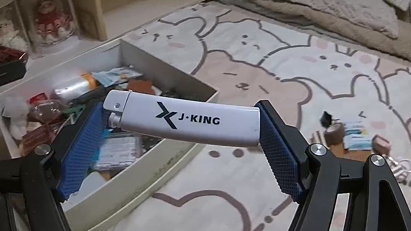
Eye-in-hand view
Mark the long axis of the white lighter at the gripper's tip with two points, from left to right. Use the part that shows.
(103, 105) and (261, 130)

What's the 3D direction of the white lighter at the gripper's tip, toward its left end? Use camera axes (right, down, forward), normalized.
(-0.99, -0.15, -0.04)

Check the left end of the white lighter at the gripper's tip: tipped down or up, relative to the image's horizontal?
Up.

